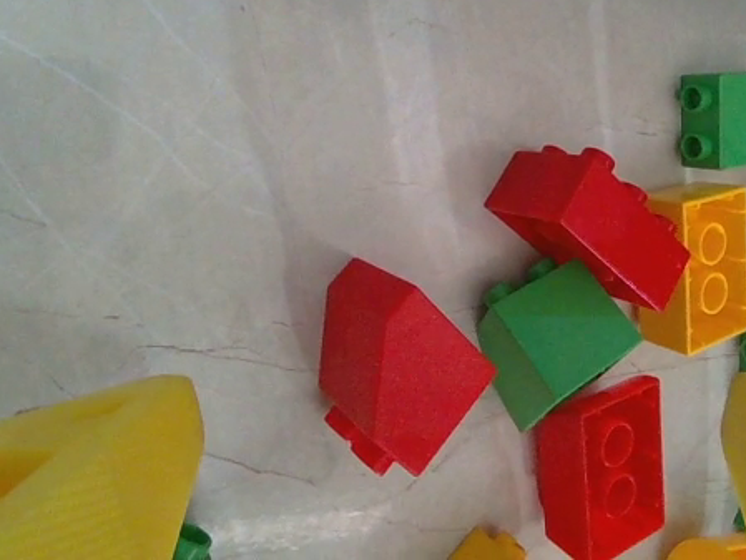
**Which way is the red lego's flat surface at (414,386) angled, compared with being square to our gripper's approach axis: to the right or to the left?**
Right.

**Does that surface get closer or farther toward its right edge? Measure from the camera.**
Farther.

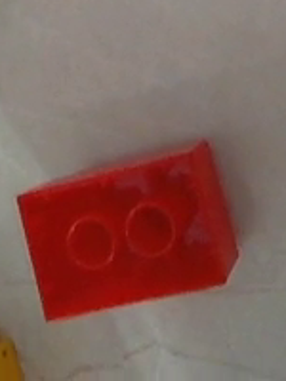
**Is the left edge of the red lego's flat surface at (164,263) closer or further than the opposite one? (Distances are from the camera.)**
Further.

